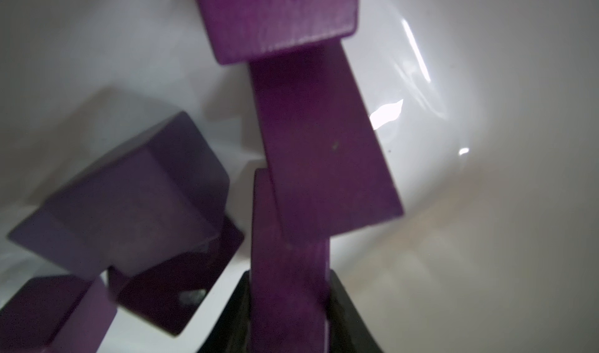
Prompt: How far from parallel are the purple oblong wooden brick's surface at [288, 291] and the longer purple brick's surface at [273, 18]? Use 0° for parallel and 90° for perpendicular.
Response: 34°

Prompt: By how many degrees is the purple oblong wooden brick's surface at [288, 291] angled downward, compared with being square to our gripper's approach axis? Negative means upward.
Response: -31

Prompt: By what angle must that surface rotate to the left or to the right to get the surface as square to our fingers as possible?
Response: 0°

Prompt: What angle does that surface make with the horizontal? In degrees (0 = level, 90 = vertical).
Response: 32°

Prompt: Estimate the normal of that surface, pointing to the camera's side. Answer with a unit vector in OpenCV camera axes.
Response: x=0.04, y=-0.01, z=-1.00

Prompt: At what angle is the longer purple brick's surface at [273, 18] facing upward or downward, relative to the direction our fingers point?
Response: 2° down

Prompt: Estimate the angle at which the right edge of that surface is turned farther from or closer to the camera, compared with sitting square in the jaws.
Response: 7° farther

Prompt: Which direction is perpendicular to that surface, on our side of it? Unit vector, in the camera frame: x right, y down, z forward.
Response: x=0.16, y=0.54, z=-0.82

